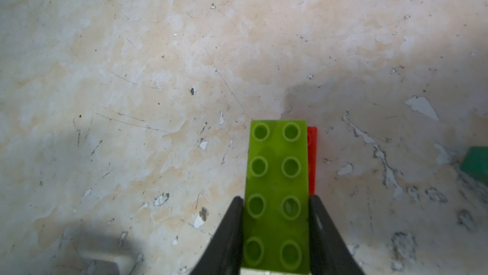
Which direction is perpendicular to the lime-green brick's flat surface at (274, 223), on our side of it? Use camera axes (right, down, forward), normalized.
(-0.20, -0.12, -0.97)
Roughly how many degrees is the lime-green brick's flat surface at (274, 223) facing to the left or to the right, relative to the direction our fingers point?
To the left by 6°
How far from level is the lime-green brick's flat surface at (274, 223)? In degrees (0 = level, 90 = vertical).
10°
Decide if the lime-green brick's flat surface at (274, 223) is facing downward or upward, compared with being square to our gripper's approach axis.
Upward
